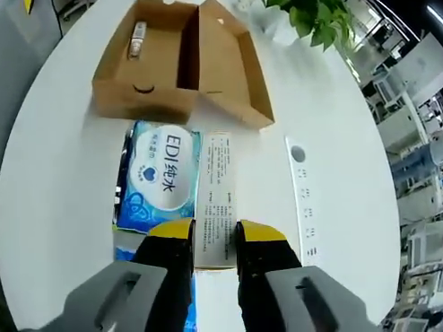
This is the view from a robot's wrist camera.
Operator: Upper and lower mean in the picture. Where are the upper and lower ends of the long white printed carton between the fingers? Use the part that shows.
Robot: (218, 132) and (214, 271)
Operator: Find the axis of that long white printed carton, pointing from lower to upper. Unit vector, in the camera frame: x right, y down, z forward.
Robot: [0.01, -0.81, 0.59]
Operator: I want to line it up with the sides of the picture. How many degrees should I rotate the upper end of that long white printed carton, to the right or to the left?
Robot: Turn it left by 2 deg
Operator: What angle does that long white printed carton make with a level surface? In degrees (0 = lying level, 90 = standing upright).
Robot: 16 deg
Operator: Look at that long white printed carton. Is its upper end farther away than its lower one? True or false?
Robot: True
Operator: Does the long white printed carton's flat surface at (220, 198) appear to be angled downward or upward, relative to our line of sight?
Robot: Up
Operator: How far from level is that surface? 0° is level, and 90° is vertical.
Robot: 23 deg
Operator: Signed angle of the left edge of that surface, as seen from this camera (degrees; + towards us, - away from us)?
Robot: 5
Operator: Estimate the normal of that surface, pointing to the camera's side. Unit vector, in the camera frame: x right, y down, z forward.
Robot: [0.09, -0.60, -0.80]
